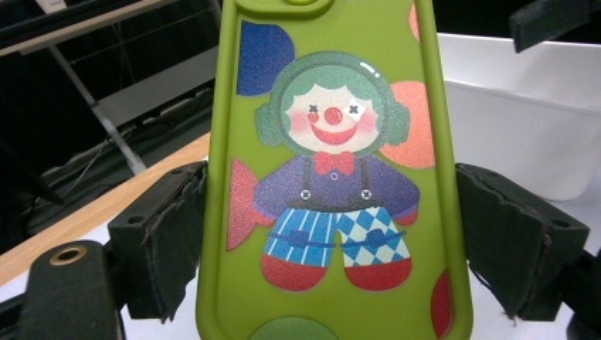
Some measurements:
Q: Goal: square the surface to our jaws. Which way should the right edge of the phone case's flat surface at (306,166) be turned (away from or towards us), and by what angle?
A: 0 degrees
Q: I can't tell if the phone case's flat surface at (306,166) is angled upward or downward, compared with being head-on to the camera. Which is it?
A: up
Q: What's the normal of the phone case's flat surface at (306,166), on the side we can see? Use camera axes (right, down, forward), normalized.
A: [0.00, -0.25, -0.97]
